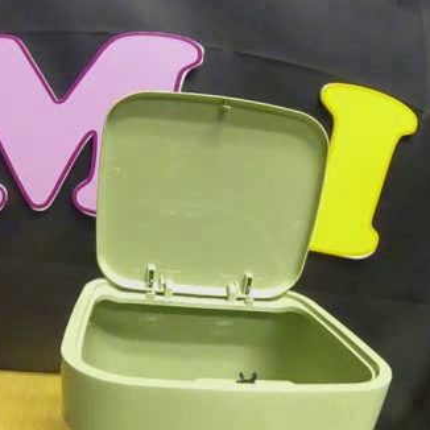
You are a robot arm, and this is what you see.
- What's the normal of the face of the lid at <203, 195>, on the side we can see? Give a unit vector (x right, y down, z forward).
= x=0.17, y=0.22, z=-0.96
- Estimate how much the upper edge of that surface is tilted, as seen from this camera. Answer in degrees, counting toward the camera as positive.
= 10
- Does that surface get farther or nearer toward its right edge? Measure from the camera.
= farther
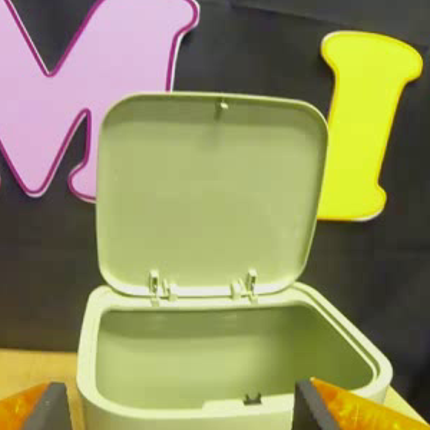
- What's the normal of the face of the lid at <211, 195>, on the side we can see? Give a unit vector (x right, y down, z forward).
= x=0.19, y=0.38, z=-0.91
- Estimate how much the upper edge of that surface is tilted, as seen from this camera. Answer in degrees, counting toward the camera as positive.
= 20
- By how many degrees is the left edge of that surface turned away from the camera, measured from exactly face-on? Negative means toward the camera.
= -11
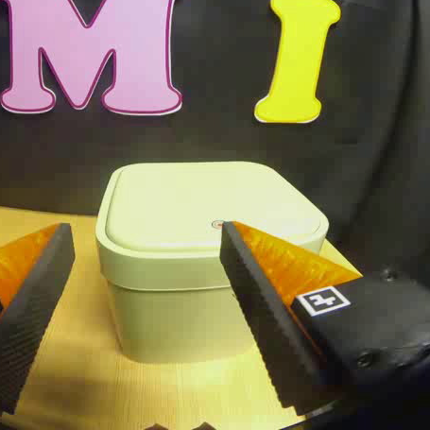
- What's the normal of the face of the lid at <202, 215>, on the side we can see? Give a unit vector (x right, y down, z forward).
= x=0.10, y=-0.84, z=-0.54
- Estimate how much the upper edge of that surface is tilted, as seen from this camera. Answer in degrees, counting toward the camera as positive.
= -57
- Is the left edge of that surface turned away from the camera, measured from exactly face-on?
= no
